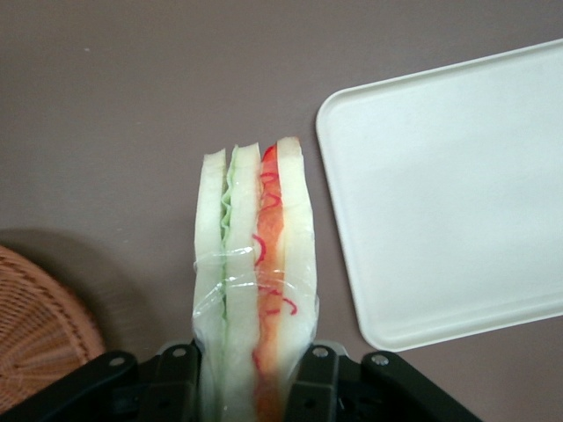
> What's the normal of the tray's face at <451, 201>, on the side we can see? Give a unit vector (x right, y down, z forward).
[-0.01, 0.04, -1.00]
